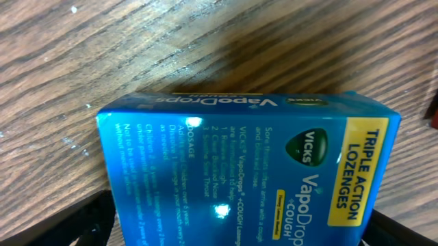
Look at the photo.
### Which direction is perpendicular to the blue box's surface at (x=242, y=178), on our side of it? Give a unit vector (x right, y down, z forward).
x=-0.05, y=0.32, z=-0.94

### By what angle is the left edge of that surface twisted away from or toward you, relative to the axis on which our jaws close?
away by 3°

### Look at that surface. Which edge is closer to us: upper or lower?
upper

